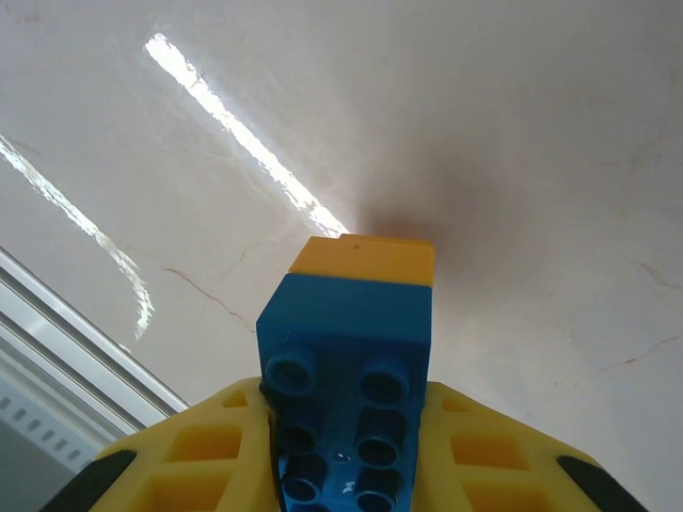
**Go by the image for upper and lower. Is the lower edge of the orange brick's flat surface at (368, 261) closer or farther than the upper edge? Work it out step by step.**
Normal (right, down, forward): [0.00, -0.89, -0.46]
Result: Closer

